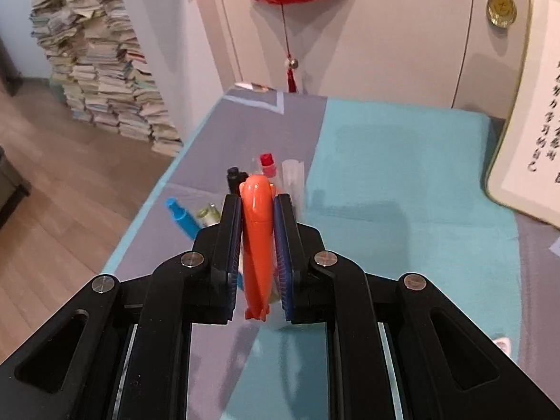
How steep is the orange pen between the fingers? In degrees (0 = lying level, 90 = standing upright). 41 deg
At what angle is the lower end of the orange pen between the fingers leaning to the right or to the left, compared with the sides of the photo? 0 deg
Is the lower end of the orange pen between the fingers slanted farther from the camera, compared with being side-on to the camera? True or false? true
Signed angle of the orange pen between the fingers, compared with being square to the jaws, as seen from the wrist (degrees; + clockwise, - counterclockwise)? -1
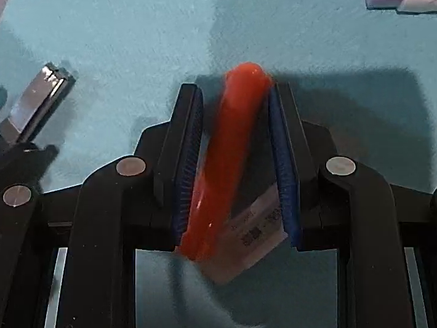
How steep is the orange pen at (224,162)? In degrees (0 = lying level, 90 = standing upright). 2 deg
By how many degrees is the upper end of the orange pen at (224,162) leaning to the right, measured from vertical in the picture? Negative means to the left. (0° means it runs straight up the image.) 17
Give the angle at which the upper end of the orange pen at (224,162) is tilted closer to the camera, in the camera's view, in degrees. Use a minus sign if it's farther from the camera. 1
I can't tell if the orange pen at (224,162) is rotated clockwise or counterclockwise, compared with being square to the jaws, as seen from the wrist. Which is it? CW
